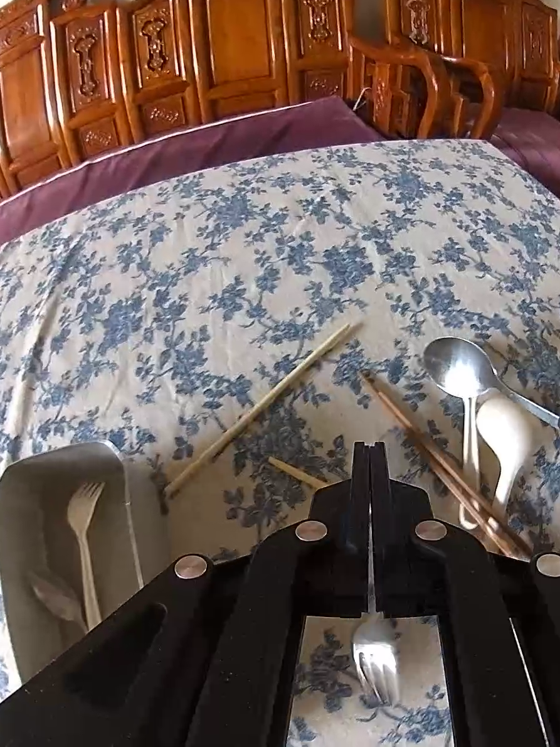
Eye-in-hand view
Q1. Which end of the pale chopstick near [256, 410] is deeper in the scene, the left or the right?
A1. the right end

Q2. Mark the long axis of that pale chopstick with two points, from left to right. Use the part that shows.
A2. [165, 496] and [350, 324]

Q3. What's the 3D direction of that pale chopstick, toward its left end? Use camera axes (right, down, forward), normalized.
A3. [-0.71, 0.63, -0.30]

